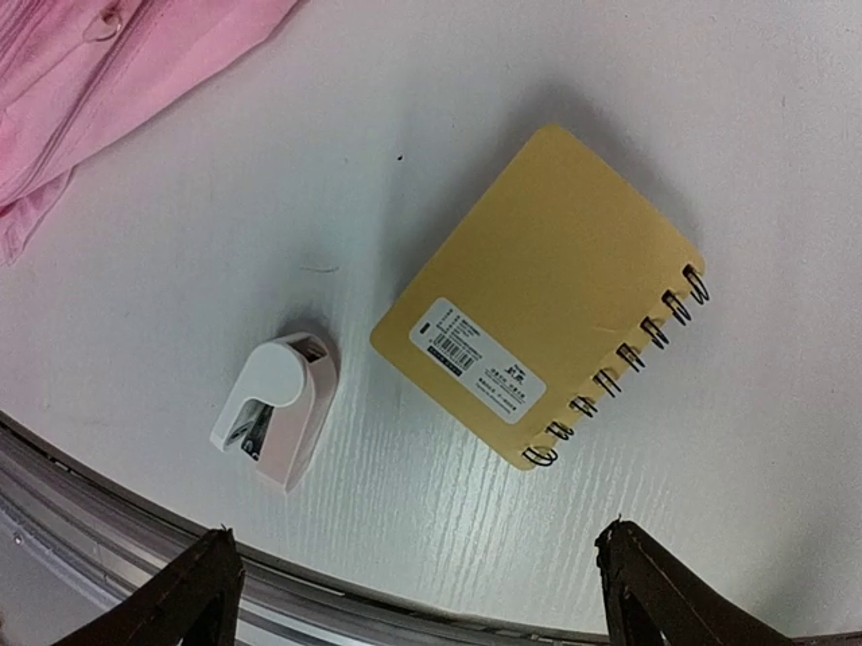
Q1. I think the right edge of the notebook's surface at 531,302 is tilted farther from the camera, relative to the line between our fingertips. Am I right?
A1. no

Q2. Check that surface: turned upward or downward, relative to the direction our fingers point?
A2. upward

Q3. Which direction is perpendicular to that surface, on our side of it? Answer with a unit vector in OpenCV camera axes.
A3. (-0.16, 0.11, -0.98)

